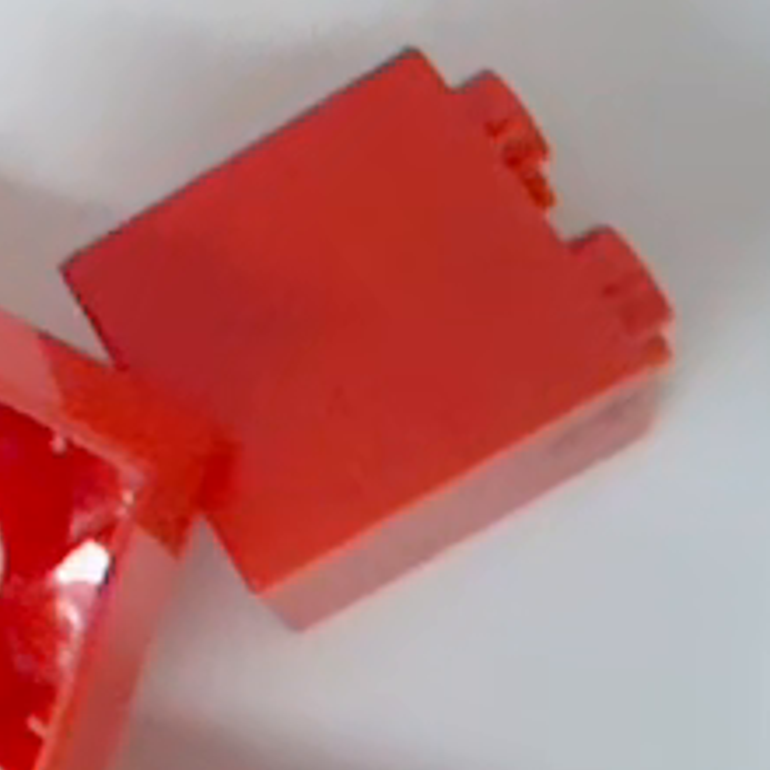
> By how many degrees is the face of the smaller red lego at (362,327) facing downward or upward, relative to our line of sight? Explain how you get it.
Normal (right, down, forward): x=-0.08, y=-0.16, z=-0.98
Result: up by 10 degrees
